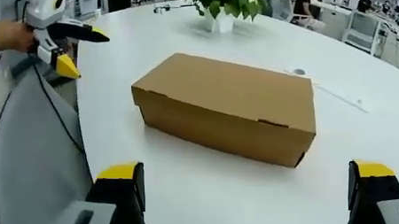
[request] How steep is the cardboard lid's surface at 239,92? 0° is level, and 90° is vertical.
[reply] 1 degree
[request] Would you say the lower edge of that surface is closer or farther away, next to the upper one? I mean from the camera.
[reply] closer
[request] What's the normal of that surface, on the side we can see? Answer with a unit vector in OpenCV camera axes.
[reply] (-0.04, -0.76, -0.65)
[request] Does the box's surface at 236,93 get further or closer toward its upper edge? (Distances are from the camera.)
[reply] further
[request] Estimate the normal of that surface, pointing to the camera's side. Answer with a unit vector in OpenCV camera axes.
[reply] (-0.05, -0.75, -0.66)
